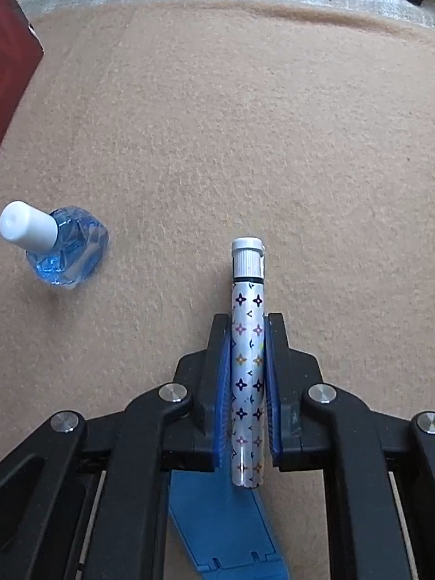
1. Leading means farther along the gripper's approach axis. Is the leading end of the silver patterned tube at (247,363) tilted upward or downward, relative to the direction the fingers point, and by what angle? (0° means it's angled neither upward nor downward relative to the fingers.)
55 deg upward.
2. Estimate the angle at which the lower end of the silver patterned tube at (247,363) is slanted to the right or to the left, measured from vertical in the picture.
0 deg.
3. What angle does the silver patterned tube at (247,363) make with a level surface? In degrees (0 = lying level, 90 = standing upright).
4 deg.
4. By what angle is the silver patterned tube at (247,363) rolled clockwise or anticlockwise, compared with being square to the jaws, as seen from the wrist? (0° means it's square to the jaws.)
1 deg anticlockwise.
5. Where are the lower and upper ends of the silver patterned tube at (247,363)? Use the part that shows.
(248,488) and (246,237)
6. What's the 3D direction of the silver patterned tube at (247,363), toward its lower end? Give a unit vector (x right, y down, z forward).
[-0.02, 0.98, -0.19]
